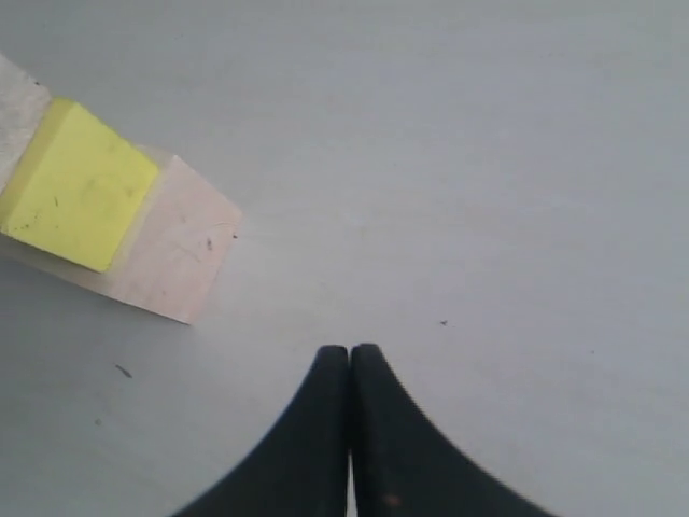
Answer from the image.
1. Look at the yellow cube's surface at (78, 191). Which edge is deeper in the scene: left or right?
right
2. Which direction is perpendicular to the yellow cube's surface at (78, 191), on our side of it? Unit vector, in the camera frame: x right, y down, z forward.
(0.89, 0.28, -0.37)
